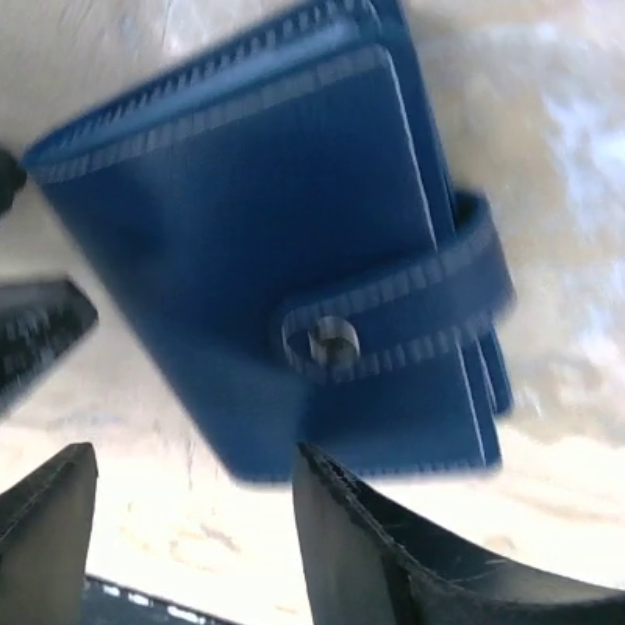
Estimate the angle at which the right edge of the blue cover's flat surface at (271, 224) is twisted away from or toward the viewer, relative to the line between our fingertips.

16 deg toward the viewer

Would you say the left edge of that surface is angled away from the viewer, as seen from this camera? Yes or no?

Yes

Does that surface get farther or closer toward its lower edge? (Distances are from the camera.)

Farther

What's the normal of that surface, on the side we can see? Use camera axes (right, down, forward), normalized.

[-0.14, 0.60, -0.79]

